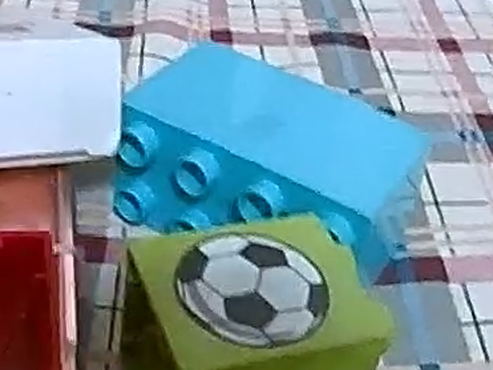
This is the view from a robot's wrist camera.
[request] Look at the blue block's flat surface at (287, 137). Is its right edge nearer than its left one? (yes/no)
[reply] No.
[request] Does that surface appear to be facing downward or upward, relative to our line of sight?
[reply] Up.
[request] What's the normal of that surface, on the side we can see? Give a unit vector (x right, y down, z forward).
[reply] (0.14, -0.78, -0.61)
